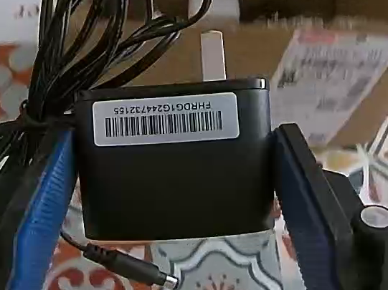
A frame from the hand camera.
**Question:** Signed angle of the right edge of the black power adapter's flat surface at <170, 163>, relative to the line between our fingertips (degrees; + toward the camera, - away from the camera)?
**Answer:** 3

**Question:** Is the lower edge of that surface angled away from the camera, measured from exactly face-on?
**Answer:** Yes.

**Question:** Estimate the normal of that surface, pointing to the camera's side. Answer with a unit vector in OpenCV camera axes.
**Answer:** x=0.02, y=0.13, z=-0.99

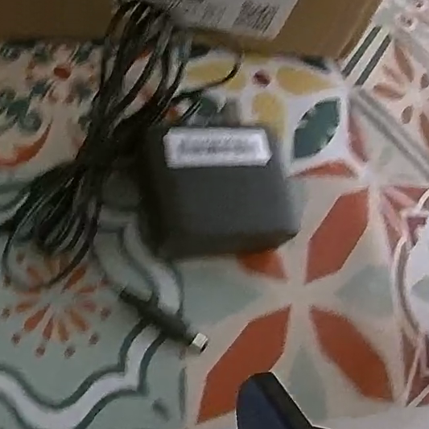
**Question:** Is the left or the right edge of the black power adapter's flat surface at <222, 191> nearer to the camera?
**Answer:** Left.

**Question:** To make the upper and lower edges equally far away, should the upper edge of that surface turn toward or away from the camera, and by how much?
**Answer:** Turn it 19° toward the camera.

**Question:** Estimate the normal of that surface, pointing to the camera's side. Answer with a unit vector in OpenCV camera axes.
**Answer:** x=0.35, y=-0.26, z=-0.90

